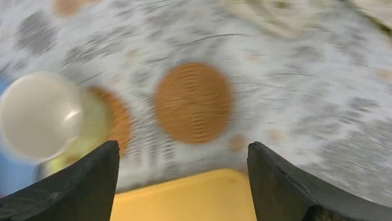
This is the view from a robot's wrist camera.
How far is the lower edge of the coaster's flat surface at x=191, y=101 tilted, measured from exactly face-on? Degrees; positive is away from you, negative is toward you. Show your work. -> Normal (right, down, forward): (-0.10, -0.09, -0.99)
Result: -7
